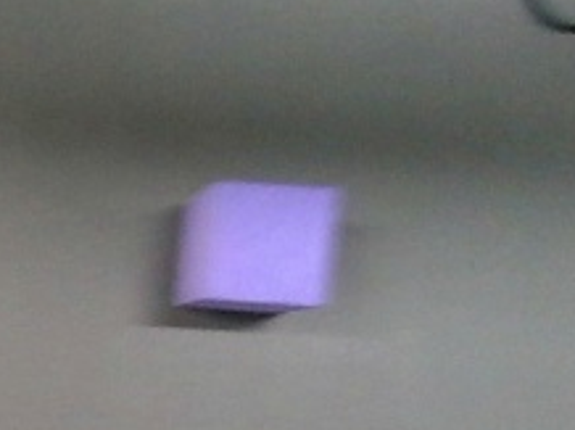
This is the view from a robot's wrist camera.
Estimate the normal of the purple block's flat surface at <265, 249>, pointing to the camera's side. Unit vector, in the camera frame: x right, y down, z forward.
[0.30, -0.14, -0.94]
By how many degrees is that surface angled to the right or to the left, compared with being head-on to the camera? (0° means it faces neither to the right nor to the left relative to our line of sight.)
17° to the right
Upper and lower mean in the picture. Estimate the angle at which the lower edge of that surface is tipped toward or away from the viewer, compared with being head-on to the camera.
7° toward the viewer
